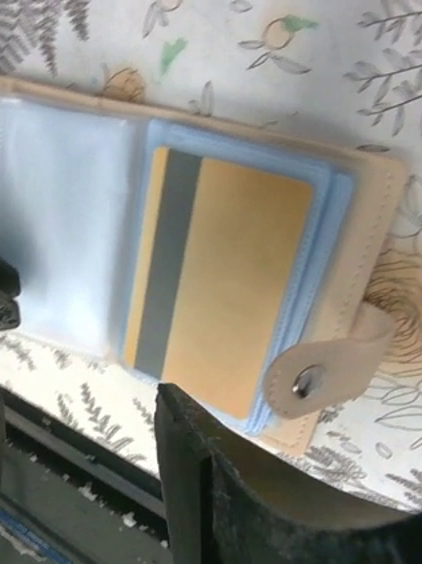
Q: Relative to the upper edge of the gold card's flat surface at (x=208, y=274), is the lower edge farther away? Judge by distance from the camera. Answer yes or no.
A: yes
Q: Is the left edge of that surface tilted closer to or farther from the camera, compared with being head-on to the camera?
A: farther
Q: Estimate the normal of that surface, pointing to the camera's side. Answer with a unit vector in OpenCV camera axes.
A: [-0.44, 0.27, -0.86]
